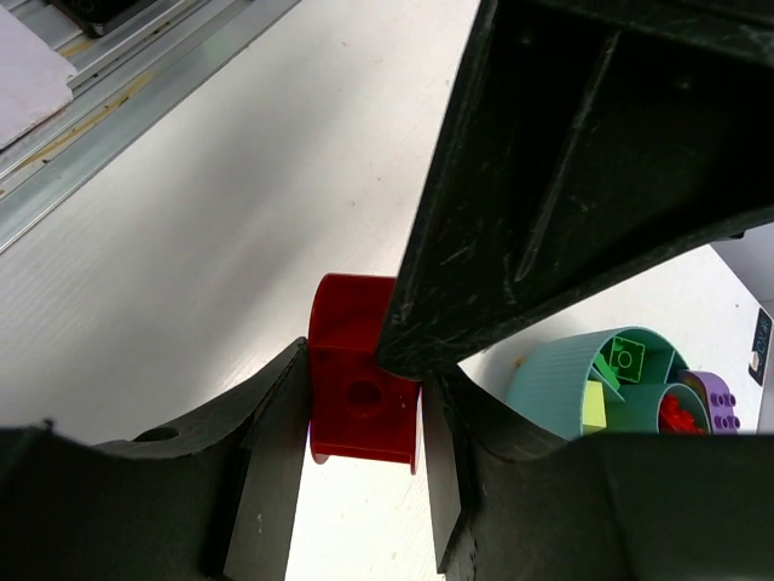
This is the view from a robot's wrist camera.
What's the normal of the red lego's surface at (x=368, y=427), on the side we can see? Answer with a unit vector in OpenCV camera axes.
[-0.09, 0.23, -0.97]
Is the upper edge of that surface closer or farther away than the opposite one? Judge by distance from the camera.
closer
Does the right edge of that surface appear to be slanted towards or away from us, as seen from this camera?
towards
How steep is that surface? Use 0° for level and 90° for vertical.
43 degrees
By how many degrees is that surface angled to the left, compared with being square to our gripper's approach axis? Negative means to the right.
6
